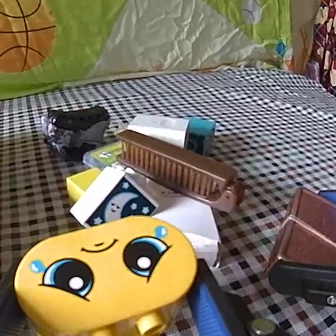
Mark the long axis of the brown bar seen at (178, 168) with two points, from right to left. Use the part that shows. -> (242, 196) and (113, 141)
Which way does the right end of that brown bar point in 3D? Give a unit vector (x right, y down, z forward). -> x=0.81, y=0.34, z=-0.48
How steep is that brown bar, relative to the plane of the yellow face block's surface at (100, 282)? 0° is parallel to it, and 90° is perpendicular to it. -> 9°.
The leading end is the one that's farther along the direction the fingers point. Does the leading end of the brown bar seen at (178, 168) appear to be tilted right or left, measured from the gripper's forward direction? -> Left.
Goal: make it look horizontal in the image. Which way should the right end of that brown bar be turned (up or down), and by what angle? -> Turn it up by 23°.
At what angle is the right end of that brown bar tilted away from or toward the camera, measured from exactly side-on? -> Toward the camera by 28°.
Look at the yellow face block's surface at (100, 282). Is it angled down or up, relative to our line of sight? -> Up.
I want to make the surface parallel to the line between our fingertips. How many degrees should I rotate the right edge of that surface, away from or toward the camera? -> Turn it away from the camera by 1°.
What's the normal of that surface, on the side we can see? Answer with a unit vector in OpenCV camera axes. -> x=0.13, y=-0.75, z=-0.65
